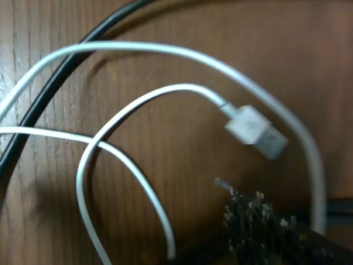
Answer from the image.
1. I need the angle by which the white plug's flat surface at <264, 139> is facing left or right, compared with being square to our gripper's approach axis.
Right by 5°.
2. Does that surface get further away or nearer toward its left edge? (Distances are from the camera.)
Nearer.
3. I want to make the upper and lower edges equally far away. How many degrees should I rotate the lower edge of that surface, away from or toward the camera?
Turn it toward the camera by 9°.
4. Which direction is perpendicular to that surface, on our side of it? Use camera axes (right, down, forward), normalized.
(0.35, 0.10, -0.93)
